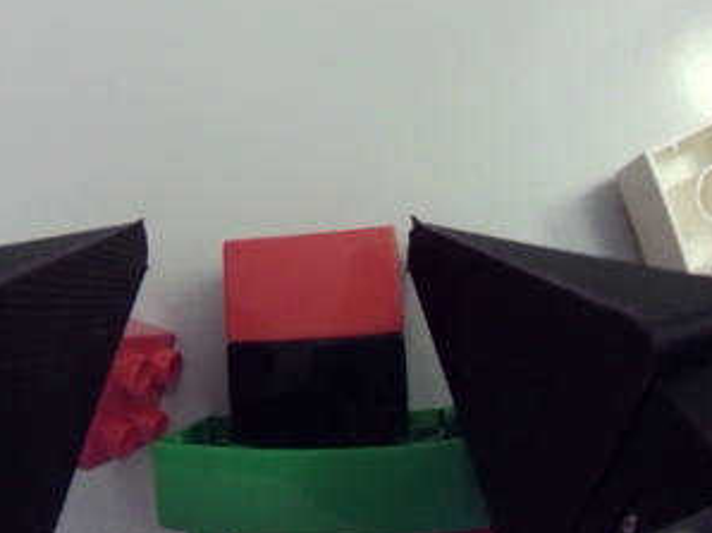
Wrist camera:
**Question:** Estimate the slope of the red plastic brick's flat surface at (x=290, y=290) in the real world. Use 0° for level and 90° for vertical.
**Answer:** 4°.

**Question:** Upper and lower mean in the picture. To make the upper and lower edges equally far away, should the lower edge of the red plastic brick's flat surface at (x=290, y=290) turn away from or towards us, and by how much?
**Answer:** Turn it 1° away from us.

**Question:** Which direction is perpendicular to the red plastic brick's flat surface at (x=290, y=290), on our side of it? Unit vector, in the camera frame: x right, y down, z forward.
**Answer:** [-0.02, -0.06, -1.00]

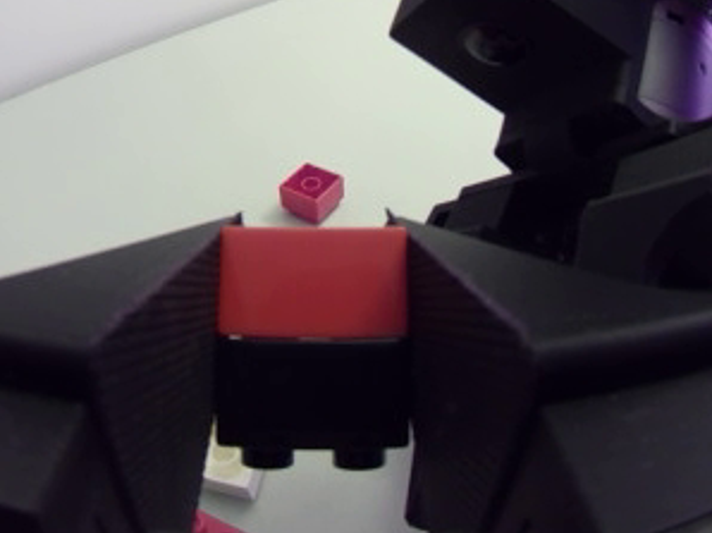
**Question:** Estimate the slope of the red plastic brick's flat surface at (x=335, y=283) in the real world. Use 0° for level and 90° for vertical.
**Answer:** 47°.

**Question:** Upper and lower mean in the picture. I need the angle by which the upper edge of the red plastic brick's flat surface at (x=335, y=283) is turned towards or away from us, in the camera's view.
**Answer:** 6° towards us.

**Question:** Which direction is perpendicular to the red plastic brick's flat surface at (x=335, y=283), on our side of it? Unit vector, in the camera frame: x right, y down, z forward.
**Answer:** [0.06, 0.08, -0.99]

